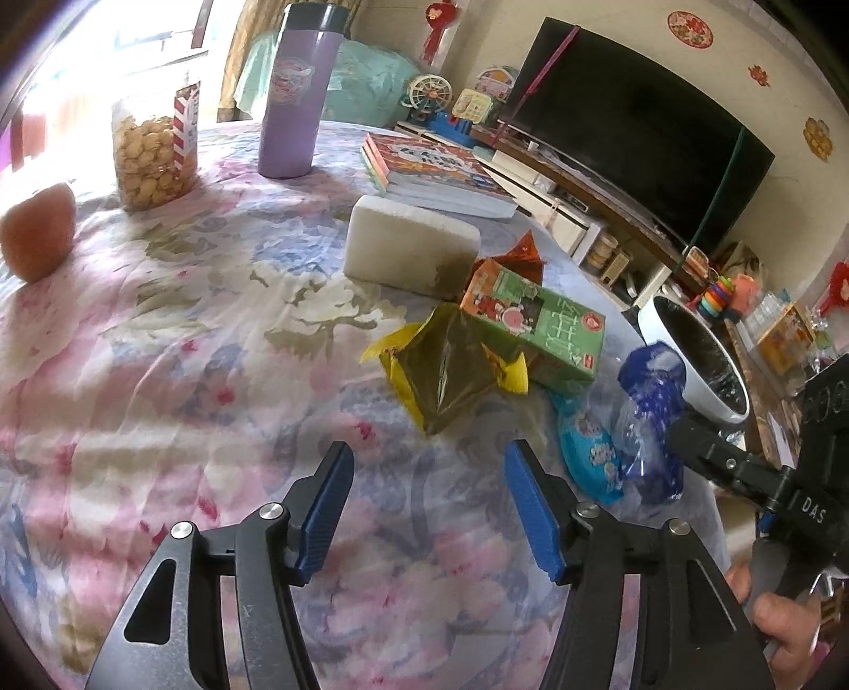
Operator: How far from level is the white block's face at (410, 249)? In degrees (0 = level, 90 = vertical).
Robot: 88 degrees.
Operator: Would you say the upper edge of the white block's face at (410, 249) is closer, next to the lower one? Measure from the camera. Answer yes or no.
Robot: Yes.
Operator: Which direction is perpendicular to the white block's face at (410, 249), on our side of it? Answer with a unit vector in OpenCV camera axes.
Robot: [-0.01, 0.68, -0.73]
